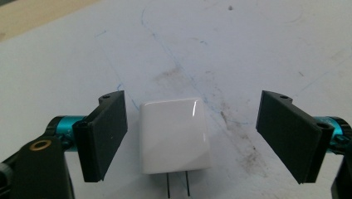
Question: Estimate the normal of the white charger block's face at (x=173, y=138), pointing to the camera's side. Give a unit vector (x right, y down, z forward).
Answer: (-0.04, -0.35, -0.93)

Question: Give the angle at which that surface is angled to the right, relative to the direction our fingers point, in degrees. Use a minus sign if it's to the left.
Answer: -3

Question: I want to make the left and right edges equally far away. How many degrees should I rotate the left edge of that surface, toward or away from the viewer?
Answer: turn it 3° toward the viewer

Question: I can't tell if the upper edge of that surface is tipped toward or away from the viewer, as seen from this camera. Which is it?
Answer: away

